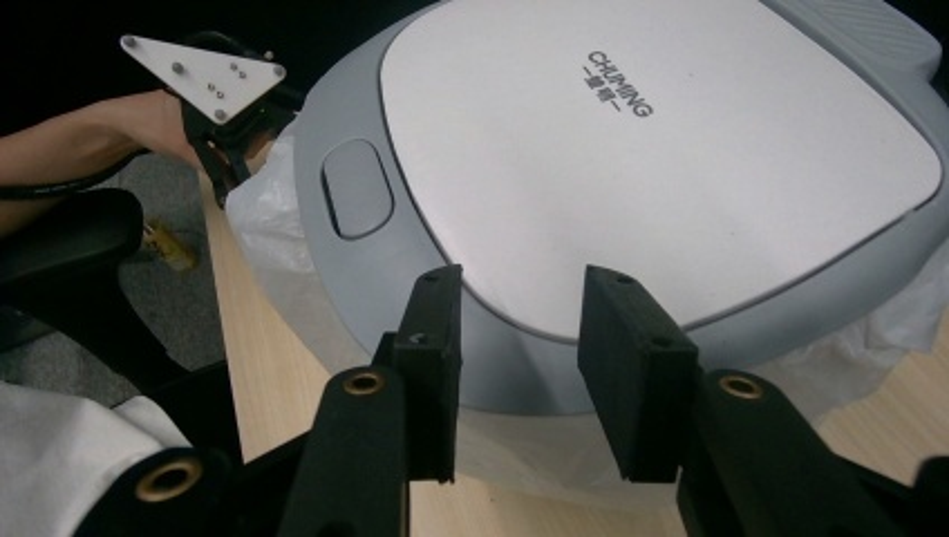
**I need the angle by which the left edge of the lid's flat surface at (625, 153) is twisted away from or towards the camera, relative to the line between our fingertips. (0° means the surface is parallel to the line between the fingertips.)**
7 degrees away

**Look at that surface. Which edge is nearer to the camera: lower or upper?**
lower

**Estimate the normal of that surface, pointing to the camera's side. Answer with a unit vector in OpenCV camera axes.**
x=-0.11, y=-0.50, z=-0.86

